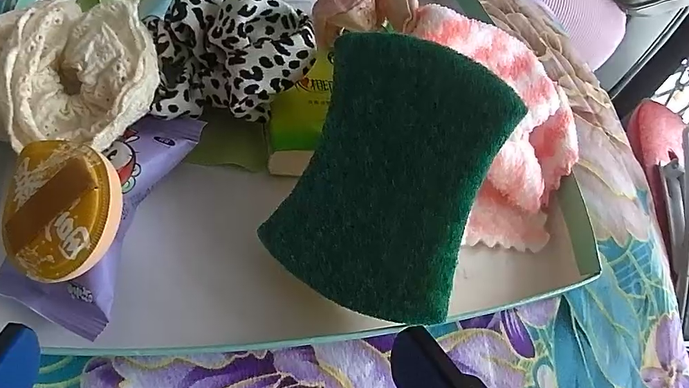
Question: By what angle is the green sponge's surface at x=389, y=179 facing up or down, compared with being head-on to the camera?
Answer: Up by 5 degrees.

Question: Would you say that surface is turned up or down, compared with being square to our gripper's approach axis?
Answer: Up.

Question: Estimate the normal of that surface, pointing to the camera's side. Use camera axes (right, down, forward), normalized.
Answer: x=-0.12, y=-0.05, z=-0.99

